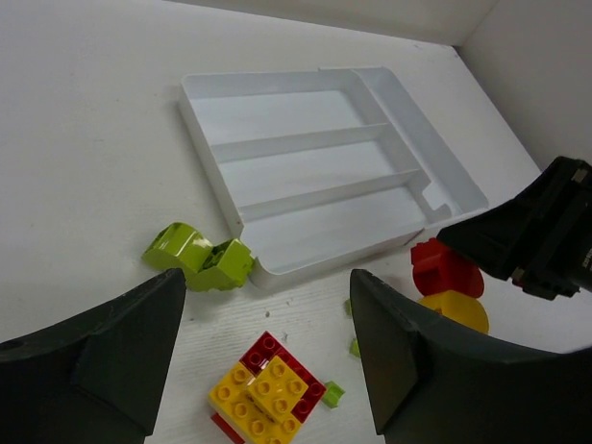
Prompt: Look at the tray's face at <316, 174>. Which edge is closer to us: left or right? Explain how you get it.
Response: Normal (right, down, forward): x=0.34, y=-0.50, z=-0.80
Result: left

